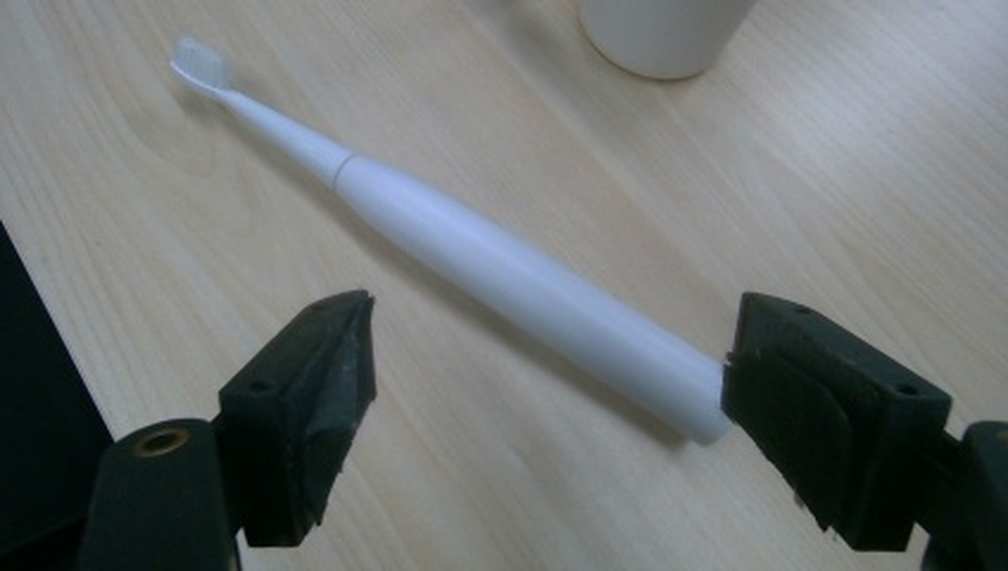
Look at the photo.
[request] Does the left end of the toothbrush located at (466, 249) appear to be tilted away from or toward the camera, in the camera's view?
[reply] away
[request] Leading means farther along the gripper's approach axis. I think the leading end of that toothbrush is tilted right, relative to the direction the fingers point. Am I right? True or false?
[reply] false
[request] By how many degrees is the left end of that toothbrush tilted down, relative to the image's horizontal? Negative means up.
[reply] -32
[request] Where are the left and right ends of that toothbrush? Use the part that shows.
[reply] (167, 59) and (732, 419)
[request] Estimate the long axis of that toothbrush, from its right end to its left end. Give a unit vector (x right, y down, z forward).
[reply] x=-0.83, y=-0.53, z=0.14
